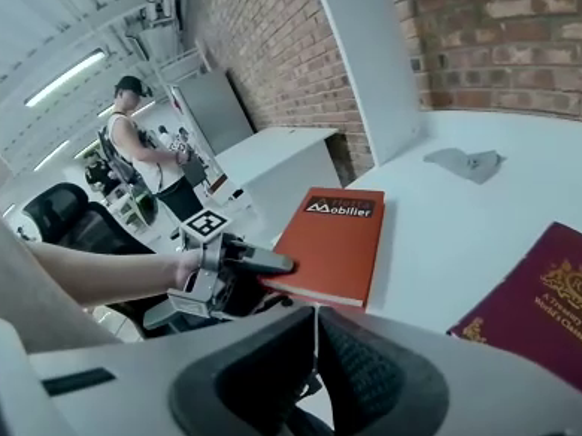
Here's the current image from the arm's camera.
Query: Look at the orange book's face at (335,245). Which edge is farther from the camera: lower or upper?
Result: Upper
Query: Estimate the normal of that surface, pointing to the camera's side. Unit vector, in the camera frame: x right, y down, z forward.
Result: x=-0.20, y=-0.71, z=-0.67
